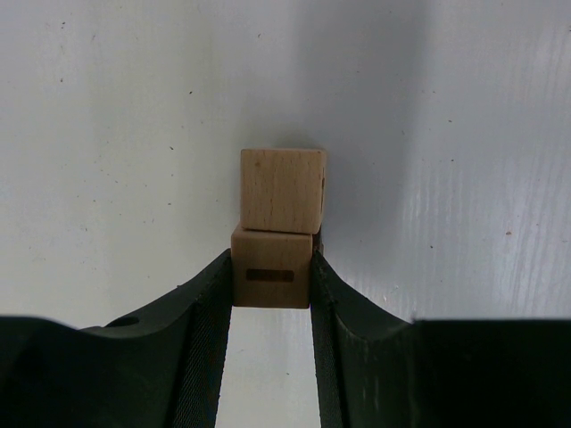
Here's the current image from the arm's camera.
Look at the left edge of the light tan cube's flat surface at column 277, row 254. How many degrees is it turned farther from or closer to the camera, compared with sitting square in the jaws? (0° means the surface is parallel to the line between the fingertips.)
6° farther from the camera.
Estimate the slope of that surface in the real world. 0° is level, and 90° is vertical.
4°.
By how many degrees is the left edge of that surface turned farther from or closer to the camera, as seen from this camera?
9° farther from the camera.
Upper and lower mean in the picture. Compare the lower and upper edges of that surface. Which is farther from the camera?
The lower edge.
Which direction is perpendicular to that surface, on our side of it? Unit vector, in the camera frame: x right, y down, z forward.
(-0.12, 0.19, -0.97)
